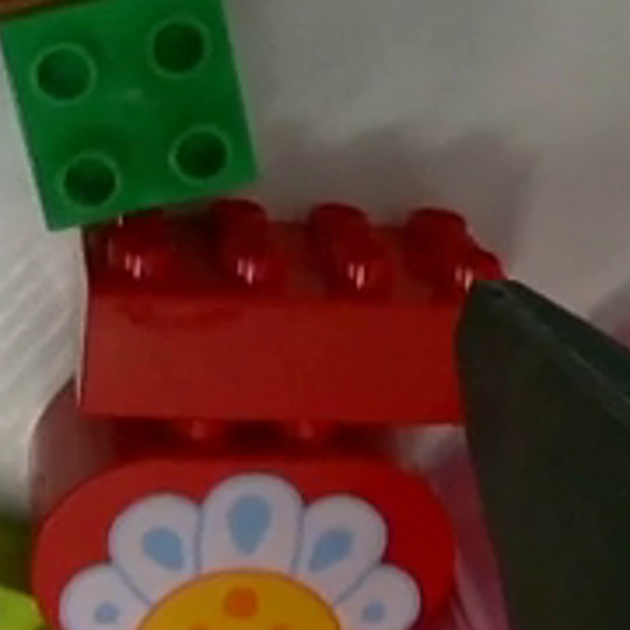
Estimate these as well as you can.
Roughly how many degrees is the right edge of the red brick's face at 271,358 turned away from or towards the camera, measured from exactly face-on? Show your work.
Normal (right, down, forward): x=0.21, y=0.40, z=-0.89
Result: away from the camera by 12 deg

